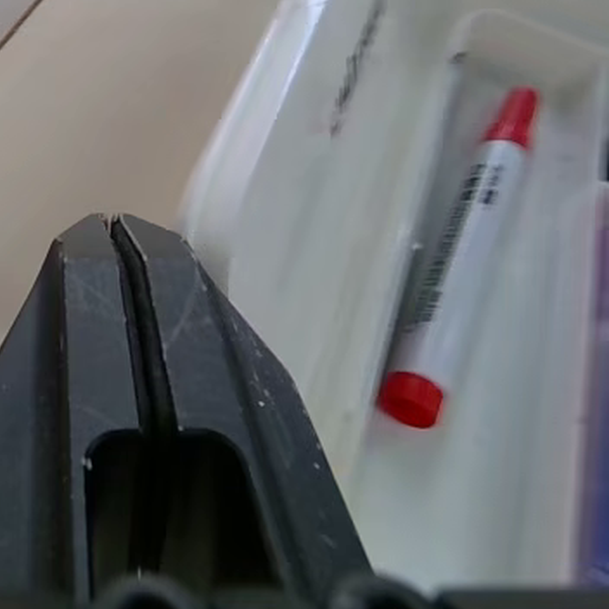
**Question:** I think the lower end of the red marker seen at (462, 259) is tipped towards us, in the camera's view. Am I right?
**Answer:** Yes

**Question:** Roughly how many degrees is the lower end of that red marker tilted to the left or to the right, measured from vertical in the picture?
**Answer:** Left by 20°

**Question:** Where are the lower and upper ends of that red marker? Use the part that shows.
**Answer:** (403, 422) and (524, 87)

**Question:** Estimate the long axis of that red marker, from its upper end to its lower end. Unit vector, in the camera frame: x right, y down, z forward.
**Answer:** [-0.37, 0.76, -0.54]

